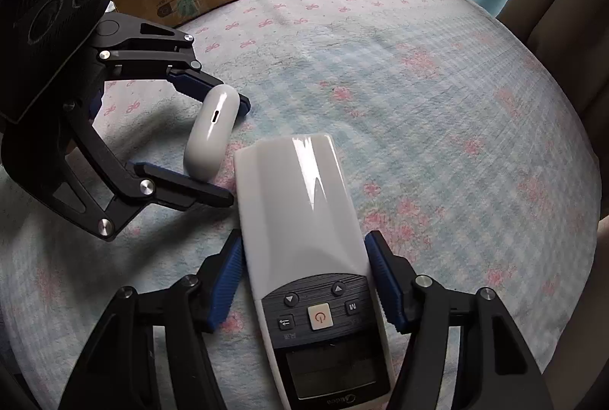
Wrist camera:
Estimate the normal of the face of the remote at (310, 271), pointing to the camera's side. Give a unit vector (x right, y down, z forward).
(-0.02, -0.29, -0.96)

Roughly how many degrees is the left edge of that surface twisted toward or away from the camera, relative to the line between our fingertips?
1° away from the camera

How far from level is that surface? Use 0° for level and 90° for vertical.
1°

